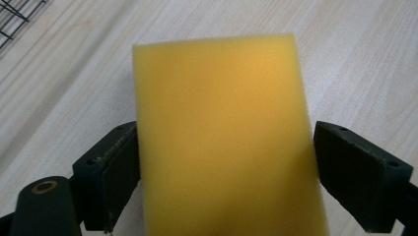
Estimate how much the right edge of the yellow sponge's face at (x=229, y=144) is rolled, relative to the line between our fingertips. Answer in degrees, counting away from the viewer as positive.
3
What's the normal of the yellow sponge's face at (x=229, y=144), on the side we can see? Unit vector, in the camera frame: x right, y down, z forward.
[0.05, -0.13, -0.99]
